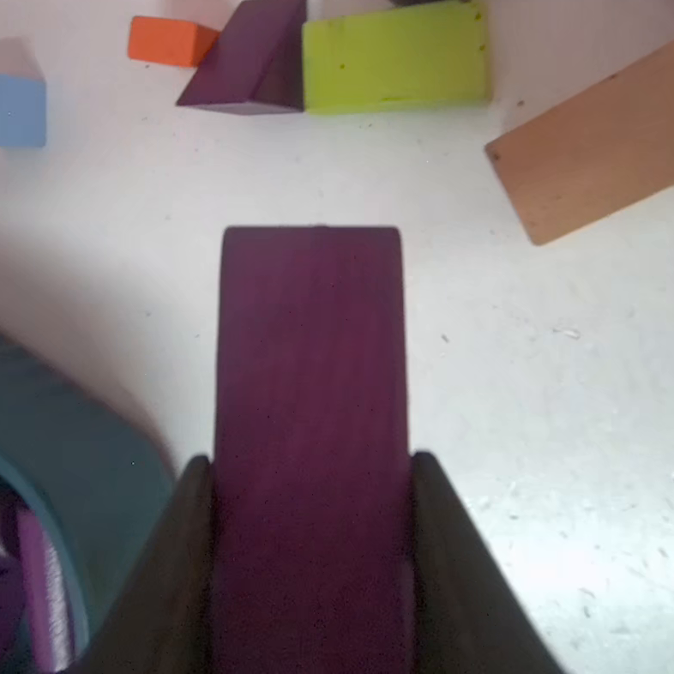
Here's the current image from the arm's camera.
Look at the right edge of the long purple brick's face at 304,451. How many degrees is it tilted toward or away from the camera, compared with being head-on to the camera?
0 degrees
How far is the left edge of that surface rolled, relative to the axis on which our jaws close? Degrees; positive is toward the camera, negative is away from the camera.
1
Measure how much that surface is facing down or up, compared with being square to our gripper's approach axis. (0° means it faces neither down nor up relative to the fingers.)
41 degrees up
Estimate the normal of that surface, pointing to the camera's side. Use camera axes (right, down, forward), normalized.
(0.06, 0.02, -1.00)
